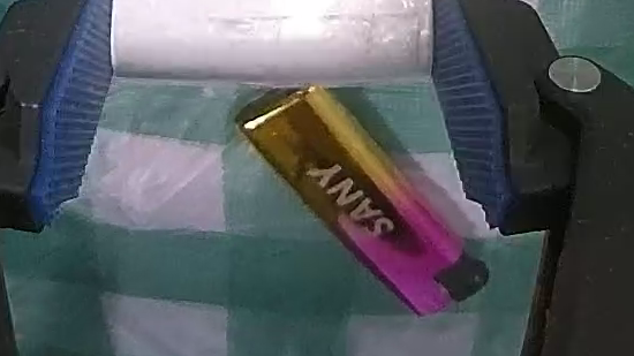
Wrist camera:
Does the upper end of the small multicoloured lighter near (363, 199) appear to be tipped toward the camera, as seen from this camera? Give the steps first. Ends: upper (268, 90); lower (461, 303)
Axis, lower to upper (right, down, forward): x=-0.57, y=-0.69, z=-0.44
Result: Yep
